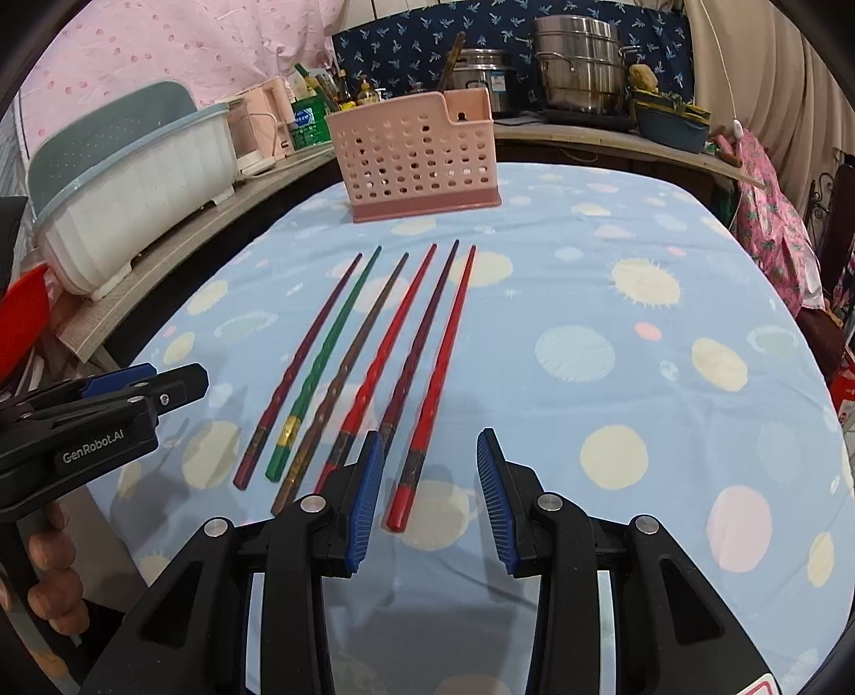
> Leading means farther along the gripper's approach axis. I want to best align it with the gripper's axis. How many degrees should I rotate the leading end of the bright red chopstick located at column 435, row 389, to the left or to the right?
Turn it to the left by 16 degrees.
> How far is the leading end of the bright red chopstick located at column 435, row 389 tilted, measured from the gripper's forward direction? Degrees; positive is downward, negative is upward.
-33
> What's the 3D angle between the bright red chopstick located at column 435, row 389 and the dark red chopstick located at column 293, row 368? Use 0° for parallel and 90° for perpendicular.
4 degrees.
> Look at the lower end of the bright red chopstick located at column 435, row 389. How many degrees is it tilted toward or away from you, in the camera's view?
Toward me by 45 degrees.
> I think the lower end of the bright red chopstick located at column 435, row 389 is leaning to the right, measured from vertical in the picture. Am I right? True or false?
False.
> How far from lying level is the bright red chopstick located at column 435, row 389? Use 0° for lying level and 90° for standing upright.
0 degrees.
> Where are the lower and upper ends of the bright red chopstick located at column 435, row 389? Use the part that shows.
column 394, row 531 and column 474, row 245
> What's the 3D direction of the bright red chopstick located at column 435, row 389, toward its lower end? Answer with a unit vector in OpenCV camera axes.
x=-0.23, y=0.70, z=-0.67
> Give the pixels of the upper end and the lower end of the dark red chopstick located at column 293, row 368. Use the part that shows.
column 361, row 253 and column 238, row 488
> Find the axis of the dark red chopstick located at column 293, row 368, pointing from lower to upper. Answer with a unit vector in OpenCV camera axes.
x=0.16, y=-0.70, z=0.70
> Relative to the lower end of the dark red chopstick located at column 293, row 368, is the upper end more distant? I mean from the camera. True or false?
True.
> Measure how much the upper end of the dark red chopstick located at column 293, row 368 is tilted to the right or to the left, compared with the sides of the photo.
To the right by 28 degrees.
